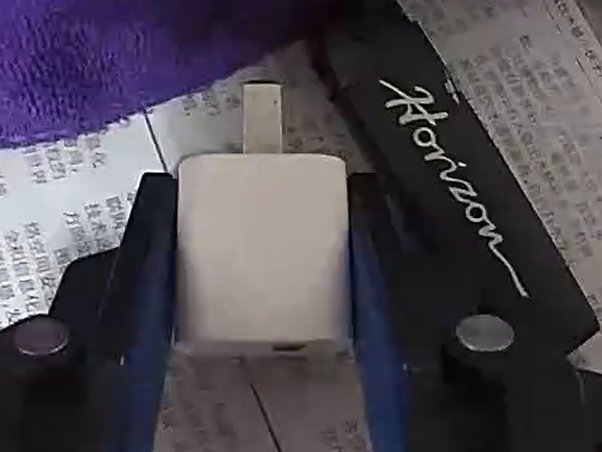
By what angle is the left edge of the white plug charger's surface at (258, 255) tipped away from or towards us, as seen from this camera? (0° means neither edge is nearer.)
1° towards
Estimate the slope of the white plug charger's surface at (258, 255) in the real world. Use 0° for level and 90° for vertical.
11°
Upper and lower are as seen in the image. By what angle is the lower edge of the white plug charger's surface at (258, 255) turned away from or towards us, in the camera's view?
1° towards
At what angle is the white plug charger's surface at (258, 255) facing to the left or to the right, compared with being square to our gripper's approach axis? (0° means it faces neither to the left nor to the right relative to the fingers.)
0°
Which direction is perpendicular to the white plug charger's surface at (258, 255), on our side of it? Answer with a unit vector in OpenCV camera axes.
(0.07, -0.06, -1.00)
